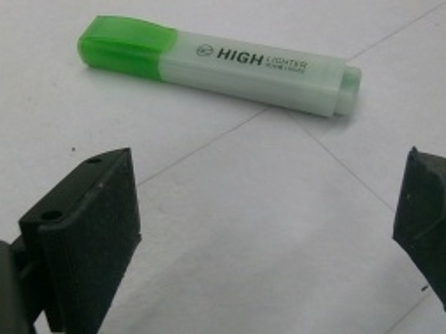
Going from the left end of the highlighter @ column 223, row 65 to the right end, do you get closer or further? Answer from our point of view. Closer.
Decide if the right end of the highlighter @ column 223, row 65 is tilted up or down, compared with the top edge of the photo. Down.
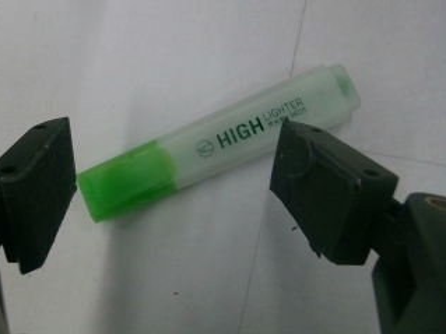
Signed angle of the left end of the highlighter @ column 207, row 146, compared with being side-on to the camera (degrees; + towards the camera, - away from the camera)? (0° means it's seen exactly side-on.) 7
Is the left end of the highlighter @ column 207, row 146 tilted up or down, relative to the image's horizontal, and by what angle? Down by 26°.
